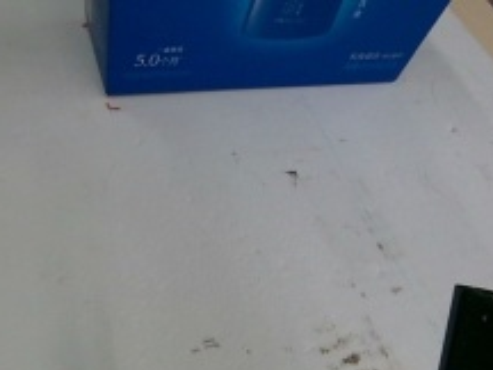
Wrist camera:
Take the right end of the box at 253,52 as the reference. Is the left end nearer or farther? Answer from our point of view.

nearer

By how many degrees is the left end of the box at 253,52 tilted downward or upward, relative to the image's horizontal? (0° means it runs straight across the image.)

down by 2°

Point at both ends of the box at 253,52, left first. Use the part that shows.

89,57 and 438,47

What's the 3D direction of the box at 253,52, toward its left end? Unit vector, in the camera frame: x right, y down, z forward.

[-0.91, 0.07, -0.41]

